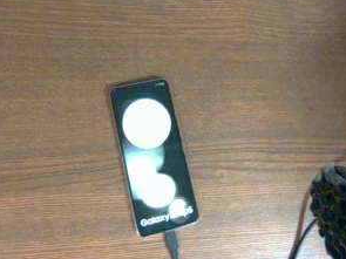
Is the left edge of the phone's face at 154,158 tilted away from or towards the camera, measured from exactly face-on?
towards
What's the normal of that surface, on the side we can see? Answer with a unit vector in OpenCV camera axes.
[0.24, -0.06, -0.97]
